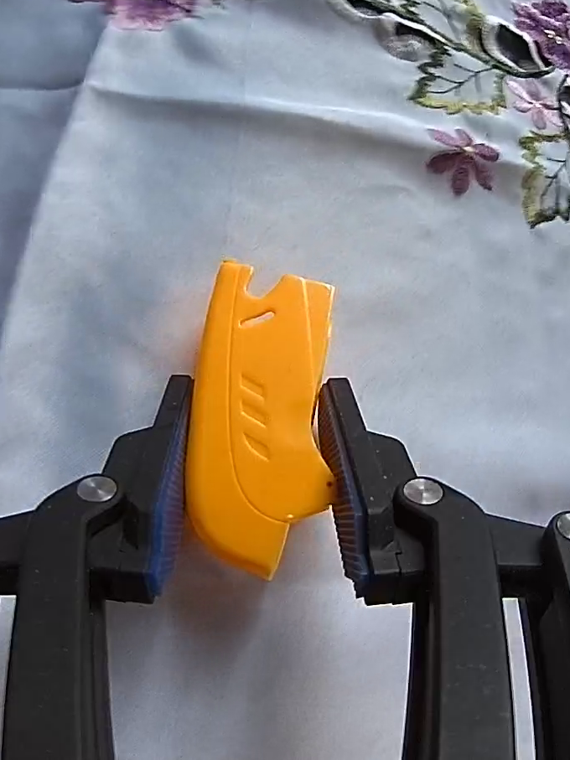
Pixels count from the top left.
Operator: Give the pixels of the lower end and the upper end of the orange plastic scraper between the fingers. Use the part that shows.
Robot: (240, 577) and (273, 264)
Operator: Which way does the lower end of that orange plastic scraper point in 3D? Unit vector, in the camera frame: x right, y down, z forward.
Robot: (-0.08, 0.96, -0.25)
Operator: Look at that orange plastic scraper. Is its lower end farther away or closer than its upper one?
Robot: closer
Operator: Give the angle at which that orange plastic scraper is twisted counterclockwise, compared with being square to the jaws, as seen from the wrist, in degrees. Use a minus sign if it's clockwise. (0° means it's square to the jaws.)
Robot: -8
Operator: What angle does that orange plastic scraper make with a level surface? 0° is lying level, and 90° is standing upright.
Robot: 5 deg
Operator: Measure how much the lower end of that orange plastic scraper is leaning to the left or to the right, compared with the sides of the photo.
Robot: left by 6 deg
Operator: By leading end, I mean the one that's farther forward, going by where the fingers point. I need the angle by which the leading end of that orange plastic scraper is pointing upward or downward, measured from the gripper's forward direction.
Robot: up by 47 deg
